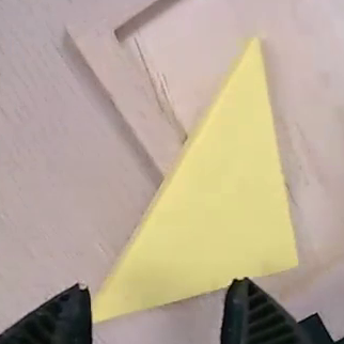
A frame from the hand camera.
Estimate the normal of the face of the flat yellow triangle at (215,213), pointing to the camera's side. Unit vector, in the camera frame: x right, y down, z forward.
(0.11, 0.26, -0.96)
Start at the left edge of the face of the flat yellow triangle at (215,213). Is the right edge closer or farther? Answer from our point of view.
Farther.
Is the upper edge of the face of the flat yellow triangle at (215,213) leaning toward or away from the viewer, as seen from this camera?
Toward the viewer.
